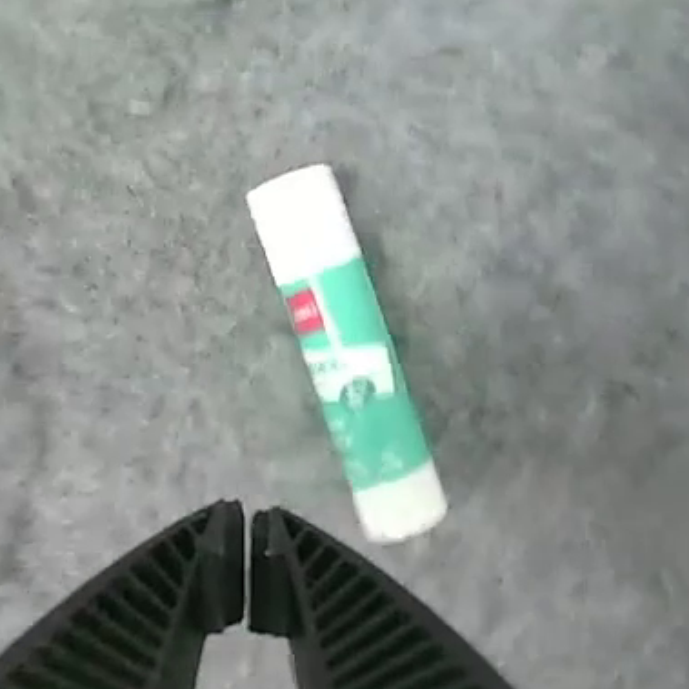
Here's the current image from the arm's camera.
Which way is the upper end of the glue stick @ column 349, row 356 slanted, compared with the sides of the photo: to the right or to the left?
Left

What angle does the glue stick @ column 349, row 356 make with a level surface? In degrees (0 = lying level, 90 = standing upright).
0°

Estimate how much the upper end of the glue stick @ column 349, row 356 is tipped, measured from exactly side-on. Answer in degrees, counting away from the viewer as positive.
-3

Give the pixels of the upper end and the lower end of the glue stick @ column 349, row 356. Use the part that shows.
column 282, row 174 and column 414, row 535

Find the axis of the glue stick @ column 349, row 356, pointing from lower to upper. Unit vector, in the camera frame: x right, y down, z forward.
x=-0.34, y=-0.94, z=-0.04

